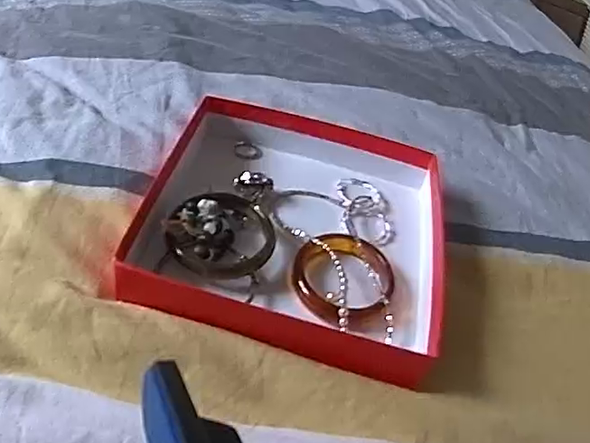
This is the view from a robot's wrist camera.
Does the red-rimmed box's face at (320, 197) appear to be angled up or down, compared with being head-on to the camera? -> Up.
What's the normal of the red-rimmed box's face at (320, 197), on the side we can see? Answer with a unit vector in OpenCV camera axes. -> (0.21, -0.72, -0.67)
